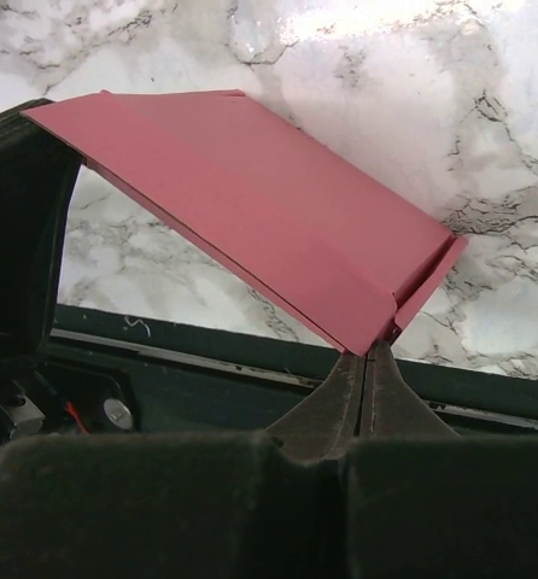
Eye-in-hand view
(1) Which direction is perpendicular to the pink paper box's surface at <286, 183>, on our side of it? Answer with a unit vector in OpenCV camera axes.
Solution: (0.31, -0.71, -0.63)
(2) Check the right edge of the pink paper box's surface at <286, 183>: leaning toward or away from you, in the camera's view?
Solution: away
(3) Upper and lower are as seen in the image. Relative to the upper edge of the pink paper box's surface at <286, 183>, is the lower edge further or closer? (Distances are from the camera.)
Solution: closer
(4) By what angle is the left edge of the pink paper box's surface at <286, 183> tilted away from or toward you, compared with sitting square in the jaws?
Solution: 27° toward
